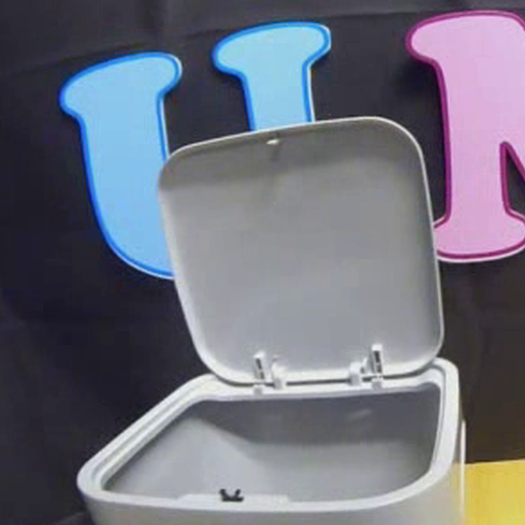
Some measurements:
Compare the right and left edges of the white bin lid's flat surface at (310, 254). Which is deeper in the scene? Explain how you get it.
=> Normal (right, down, forward): [-0.30, 0.30, -0.91]
Result: Left.
